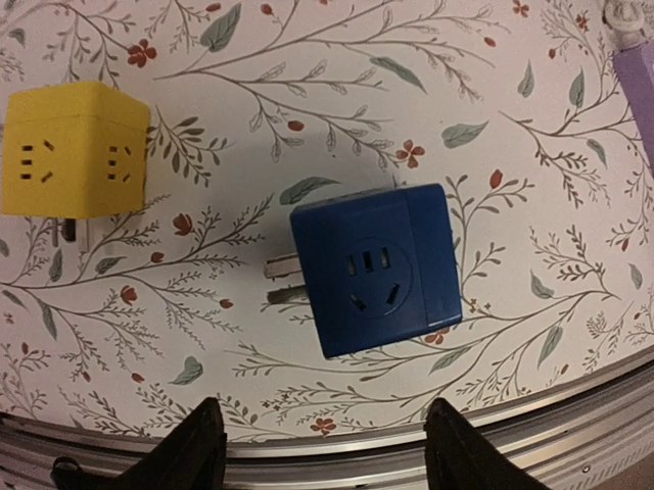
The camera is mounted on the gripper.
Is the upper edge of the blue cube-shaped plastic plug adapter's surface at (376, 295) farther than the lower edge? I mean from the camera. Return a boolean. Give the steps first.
Normal (right, down, forward): x=0.03, y=0.14, z=-0.99
Result: False

